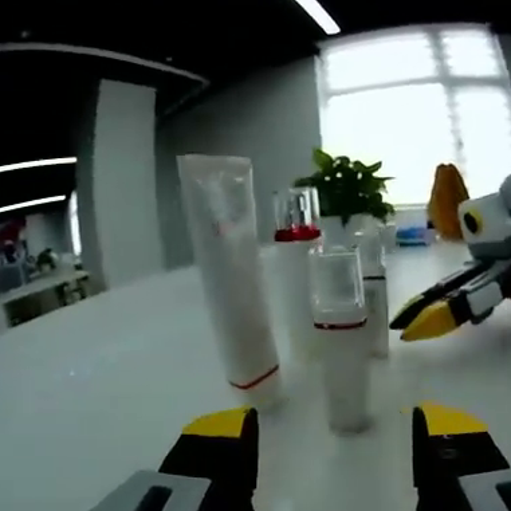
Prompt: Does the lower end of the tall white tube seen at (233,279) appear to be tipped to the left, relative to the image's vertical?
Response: no

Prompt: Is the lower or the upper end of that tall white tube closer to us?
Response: upper

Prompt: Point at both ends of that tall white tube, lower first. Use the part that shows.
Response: (263,406) and (216,149)

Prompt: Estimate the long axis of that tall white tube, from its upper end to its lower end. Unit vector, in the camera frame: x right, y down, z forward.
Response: (0.16, 0.98, 0.11)

